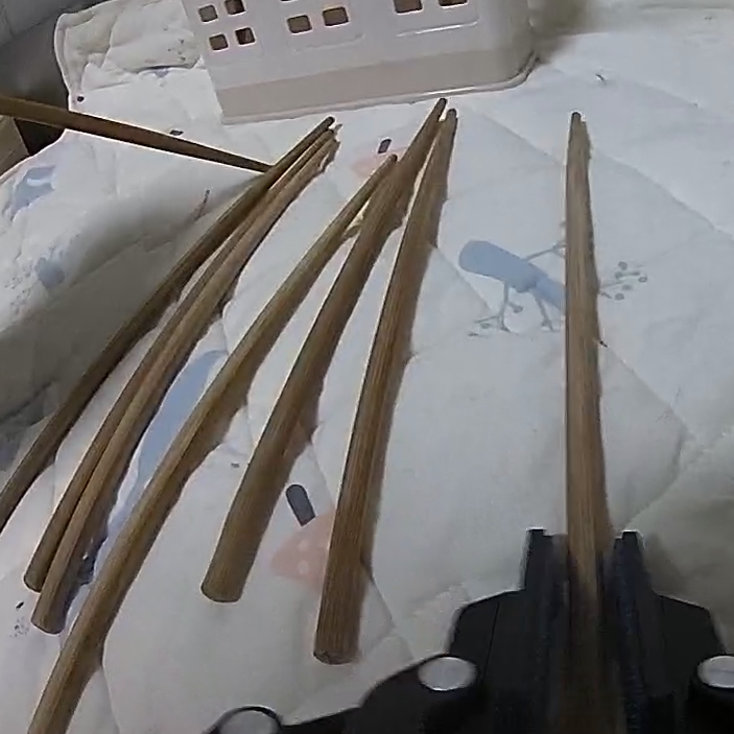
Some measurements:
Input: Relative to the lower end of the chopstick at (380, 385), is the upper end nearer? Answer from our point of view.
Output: no
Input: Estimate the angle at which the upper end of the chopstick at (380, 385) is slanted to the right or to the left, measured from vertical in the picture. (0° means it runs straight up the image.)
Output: 13° right
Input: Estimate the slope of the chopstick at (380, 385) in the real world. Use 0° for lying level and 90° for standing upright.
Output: 1°
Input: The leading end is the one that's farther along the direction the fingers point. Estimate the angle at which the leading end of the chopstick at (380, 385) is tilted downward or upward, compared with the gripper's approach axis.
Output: 35° up
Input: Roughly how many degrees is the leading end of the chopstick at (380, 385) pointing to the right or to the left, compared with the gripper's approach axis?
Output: 1° left
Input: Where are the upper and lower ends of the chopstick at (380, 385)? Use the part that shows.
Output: (455, 113) and (330, 663)
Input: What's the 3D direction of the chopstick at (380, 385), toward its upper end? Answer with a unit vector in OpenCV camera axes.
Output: x=0.19, y=-0.74, z=0.64
